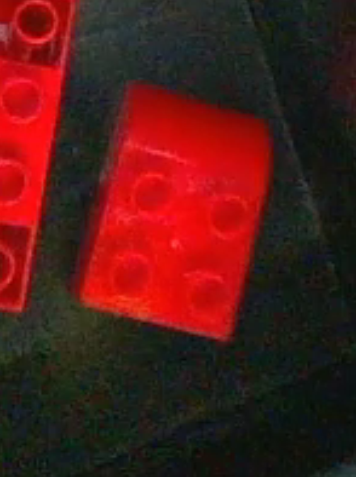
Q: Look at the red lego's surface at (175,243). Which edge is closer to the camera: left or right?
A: left
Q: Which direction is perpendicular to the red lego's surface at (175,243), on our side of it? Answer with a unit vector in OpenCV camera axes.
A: (0.19, 0.04, -0.98)
